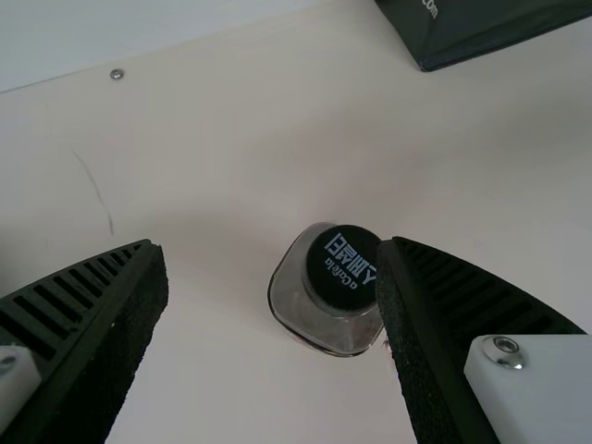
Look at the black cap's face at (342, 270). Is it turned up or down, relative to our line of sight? Up.
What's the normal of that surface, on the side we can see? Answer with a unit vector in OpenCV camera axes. [0.04, -0.32, -0.95]
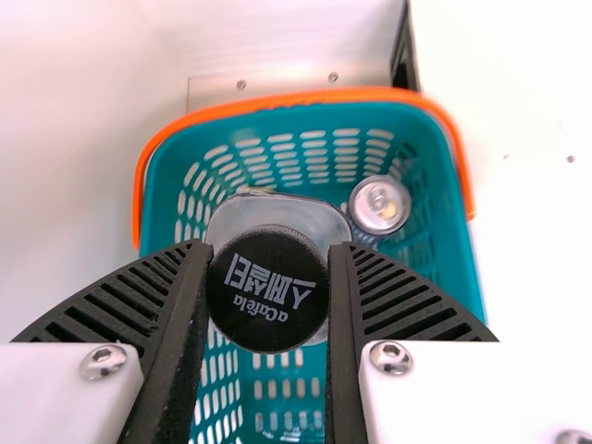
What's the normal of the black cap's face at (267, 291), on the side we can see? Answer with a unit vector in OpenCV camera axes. [0.01, 0.05, -1.00]
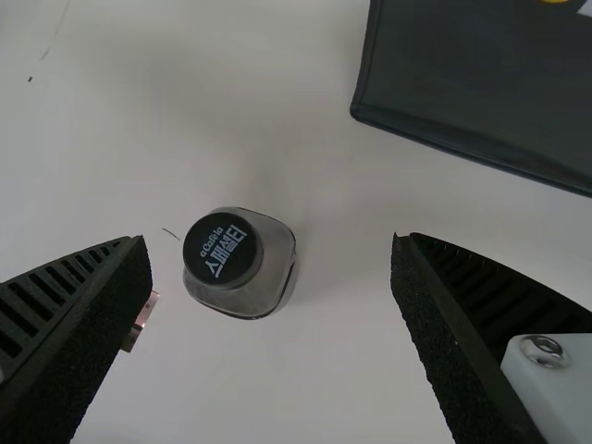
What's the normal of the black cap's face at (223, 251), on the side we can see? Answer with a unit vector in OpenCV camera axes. [-0.04, -0.24, -0.97]
